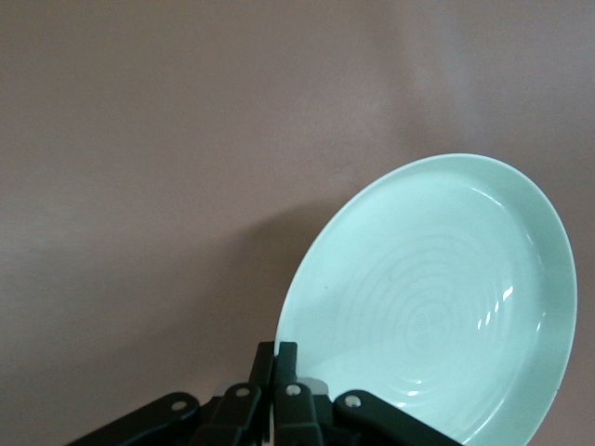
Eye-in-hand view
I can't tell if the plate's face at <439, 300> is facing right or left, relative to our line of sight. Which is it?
right

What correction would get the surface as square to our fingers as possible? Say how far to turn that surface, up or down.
turn it 6° up

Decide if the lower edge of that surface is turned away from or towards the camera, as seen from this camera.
away

